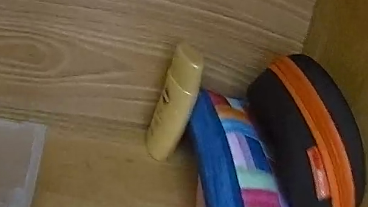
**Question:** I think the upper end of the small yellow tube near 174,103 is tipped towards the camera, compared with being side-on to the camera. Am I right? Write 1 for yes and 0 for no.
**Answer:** 1

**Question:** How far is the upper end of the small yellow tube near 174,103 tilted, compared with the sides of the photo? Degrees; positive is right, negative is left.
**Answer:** 17

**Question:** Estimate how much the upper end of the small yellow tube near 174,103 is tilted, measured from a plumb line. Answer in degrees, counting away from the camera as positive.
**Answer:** 1

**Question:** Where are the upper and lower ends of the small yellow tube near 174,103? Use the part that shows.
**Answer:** 190,45 and 154,159

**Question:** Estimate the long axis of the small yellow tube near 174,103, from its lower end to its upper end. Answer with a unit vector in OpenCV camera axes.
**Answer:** [0.31, -0.83, -0.46]

